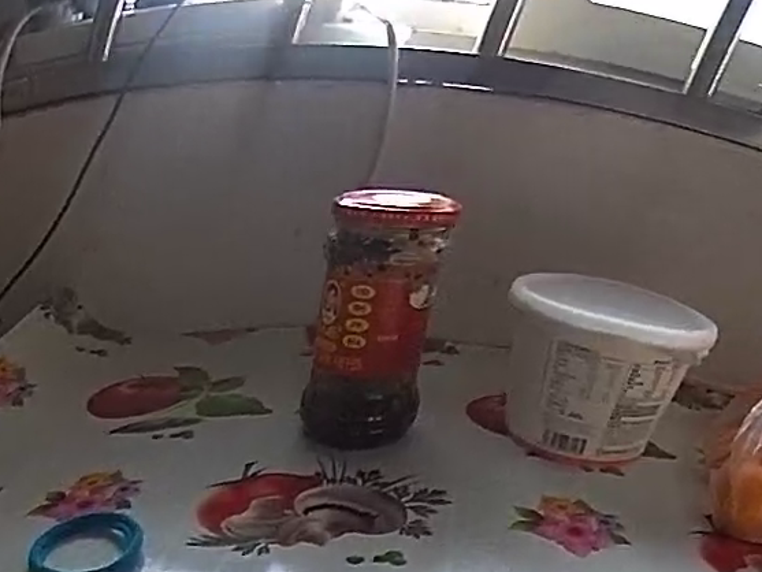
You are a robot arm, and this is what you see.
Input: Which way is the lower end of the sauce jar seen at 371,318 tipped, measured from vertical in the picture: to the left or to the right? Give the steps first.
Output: Ends: lower 353,448; upper 398,190
Result: left
